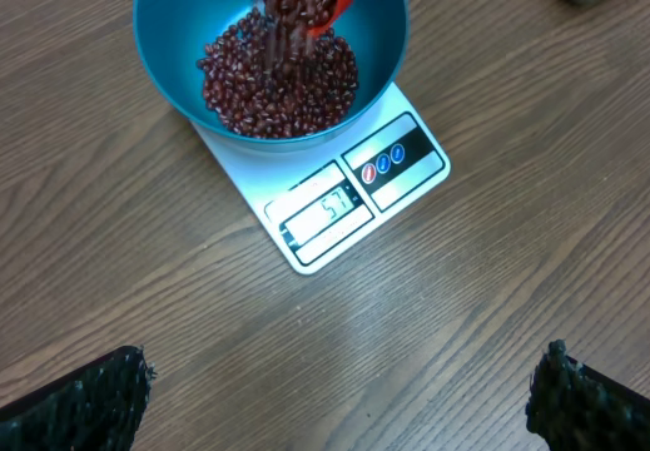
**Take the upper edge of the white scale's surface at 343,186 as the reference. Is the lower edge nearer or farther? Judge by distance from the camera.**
Nearer

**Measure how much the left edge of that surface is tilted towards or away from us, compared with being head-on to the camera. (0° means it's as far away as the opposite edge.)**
Towards by 7 degrees

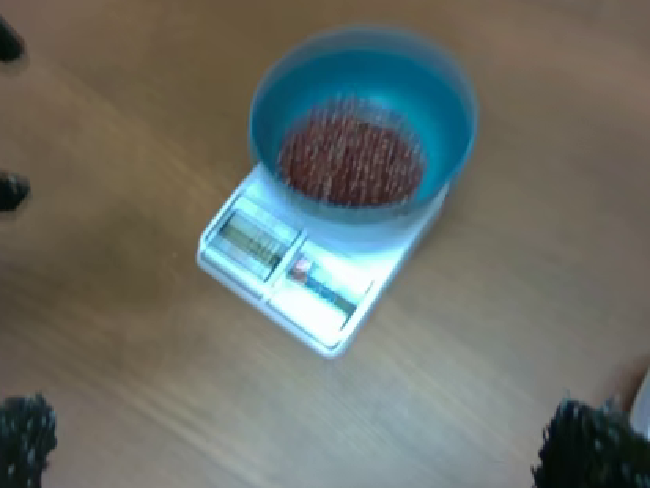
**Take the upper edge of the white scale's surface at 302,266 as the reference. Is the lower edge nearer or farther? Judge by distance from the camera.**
Nearer

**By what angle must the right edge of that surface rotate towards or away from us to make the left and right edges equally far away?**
Turn it away from us by 9 degrees

